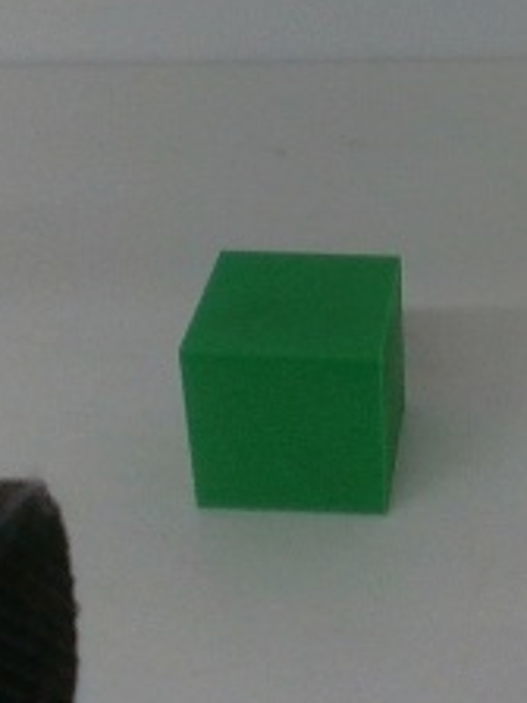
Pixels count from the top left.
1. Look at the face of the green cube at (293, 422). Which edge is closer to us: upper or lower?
Upper.
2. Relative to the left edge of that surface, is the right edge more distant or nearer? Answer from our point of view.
Nearer.
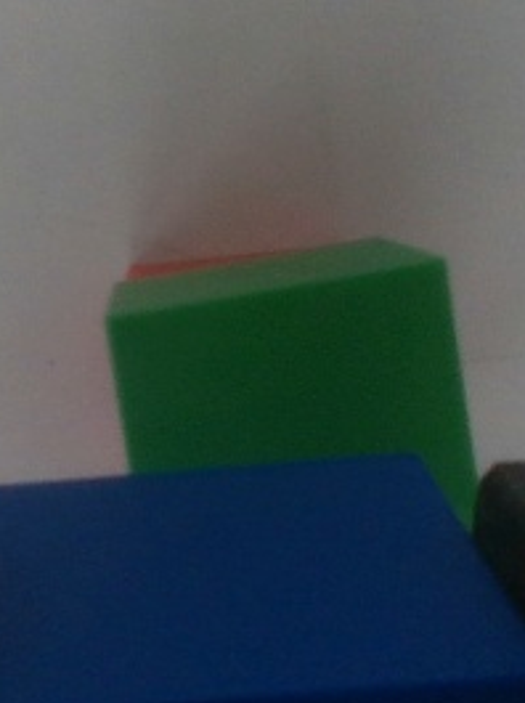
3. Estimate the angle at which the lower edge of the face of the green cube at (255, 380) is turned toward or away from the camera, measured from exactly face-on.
Away by 11°.
